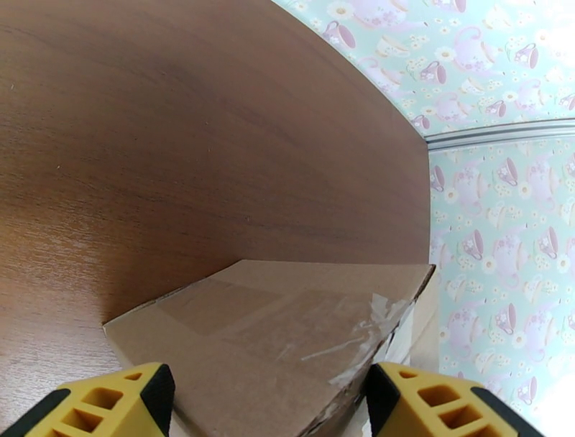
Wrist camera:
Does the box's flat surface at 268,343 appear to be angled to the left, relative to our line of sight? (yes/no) yes
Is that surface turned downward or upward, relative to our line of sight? up
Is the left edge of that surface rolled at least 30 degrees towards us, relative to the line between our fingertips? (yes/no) no
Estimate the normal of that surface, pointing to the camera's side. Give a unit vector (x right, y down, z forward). [-0.25, -0.95, -0.16]
